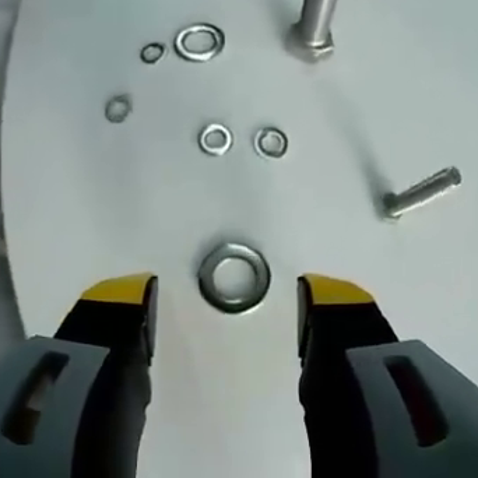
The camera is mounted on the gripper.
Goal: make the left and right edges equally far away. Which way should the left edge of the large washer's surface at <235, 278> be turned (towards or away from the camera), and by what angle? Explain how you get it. Normal (right, down, forward): (-0.02, -0.08, -1.00)
Result: Turn it towards the camera by 2°.
